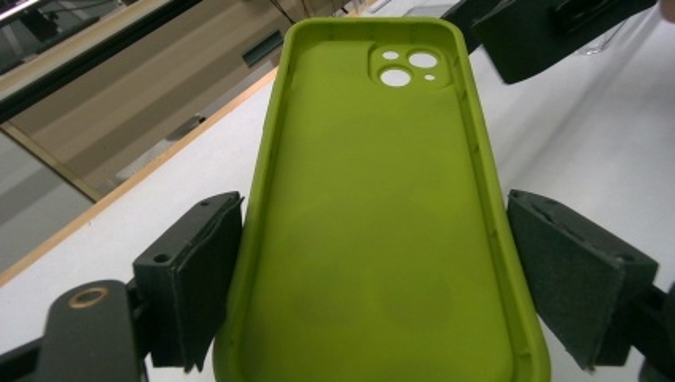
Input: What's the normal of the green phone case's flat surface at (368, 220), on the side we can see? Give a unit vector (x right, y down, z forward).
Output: x=-0.03, y=-0.54, z=-0.84
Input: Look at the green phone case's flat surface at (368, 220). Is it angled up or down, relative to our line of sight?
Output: Up.
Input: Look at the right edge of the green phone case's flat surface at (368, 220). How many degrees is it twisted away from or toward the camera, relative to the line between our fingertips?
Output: Toward the camera by 1 degree.
